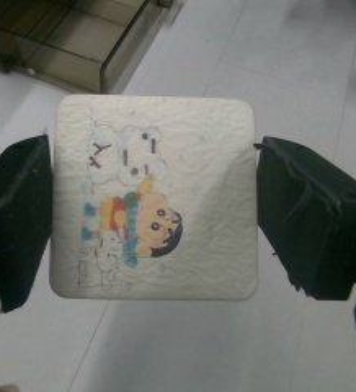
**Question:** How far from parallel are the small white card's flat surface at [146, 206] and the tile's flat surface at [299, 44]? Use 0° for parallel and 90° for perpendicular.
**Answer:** 22°

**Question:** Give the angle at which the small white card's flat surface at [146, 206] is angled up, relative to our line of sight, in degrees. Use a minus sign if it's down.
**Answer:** 5

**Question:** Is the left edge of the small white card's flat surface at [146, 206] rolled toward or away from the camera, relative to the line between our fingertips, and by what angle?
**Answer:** 1° toward

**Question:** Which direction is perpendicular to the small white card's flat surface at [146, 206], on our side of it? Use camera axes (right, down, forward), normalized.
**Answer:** [0.14, -0.12, -0.98]

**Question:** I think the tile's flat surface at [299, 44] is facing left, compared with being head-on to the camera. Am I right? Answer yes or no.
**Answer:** No

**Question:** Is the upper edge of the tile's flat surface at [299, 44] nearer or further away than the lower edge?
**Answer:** Further away

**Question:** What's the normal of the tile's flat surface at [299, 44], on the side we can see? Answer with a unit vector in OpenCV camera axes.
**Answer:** [0.14, -0.48, -0.87]

